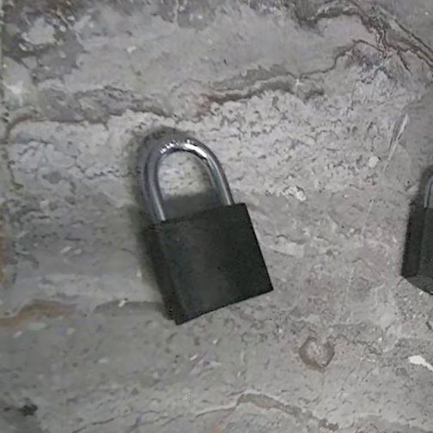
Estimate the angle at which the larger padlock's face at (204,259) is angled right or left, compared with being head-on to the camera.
right by 23°
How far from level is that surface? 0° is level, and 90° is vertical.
1°
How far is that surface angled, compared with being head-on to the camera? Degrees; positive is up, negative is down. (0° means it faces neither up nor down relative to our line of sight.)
13
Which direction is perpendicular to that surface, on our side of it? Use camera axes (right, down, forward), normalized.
(0.41, -0.26, -0.88)
